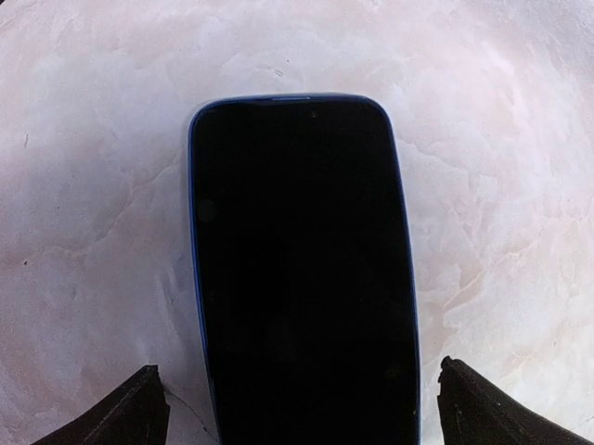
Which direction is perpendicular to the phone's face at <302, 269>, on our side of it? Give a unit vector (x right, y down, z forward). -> (0.16, -0.12, -0.98)
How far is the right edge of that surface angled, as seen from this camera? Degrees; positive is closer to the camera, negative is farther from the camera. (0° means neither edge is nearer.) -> -10
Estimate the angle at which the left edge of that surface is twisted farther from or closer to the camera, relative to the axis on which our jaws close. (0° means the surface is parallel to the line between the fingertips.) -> closer by 10°
